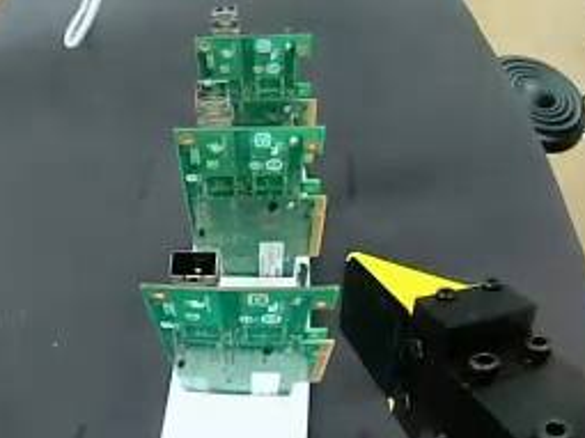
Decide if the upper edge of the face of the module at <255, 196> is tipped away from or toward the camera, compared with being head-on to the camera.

toward the camera

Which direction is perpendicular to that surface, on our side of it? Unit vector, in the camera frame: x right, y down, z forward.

x=-0.02, y=0.79, z=-0.61

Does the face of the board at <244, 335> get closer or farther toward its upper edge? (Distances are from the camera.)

closer

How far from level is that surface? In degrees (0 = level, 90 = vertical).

90°

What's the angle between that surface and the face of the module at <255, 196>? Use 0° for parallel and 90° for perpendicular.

2°

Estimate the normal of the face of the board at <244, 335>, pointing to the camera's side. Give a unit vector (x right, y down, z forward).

x=0.01, y=0.79, z=-0.61

